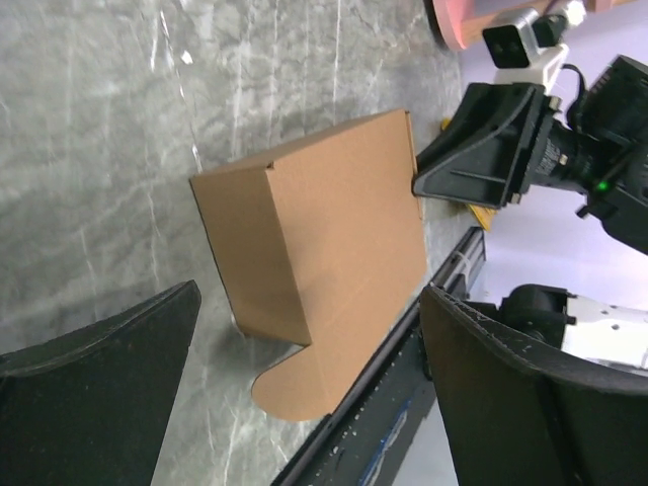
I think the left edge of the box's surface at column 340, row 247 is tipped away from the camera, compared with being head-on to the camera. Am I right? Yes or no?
no
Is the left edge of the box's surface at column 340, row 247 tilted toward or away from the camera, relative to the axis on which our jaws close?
toward
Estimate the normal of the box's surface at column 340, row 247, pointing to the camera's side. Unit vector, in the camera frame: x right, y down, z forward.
x=0.83, y=0.01, z=-0.56
